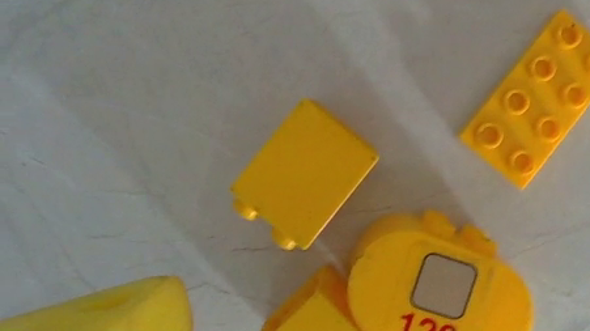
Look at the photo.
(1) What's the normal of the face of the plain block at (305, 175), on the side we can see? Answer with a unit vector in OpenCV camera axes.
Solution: x=-0.18, y=0.09, z=-0.98
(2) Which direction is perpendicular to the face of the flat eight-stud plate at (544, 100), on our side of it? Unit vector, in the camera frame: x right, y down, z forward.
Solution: x=-0.18, y=0.08, z=-0.98
